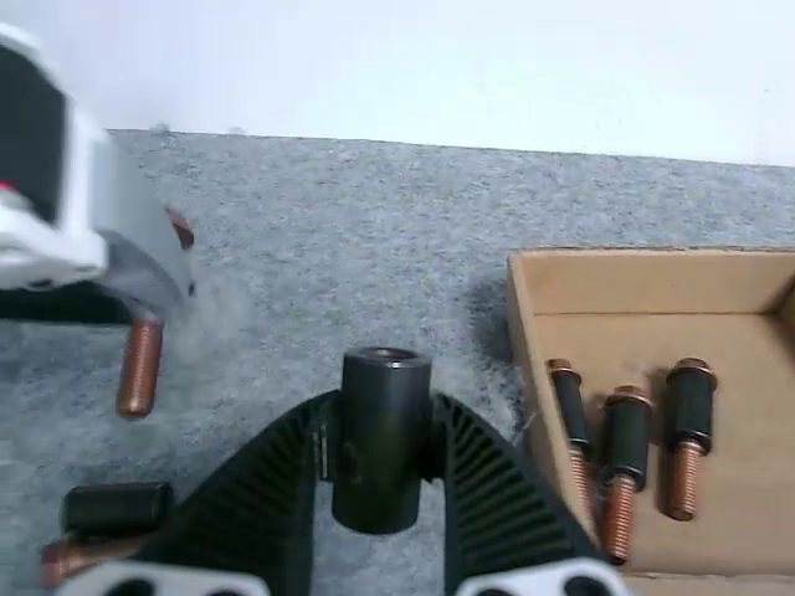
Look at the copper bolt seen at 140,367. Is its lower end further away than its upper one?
No.

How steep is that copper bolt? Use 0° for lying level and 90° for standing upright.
29 degrees.

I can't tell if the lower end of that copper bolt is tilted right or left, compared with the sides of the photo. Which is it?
Left.

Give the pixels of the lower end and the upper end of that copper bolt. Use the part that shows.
132,417 and 147,318

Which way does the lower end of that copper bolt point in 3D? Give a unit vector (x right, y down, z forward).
(0.01, 0.94, -0.35)

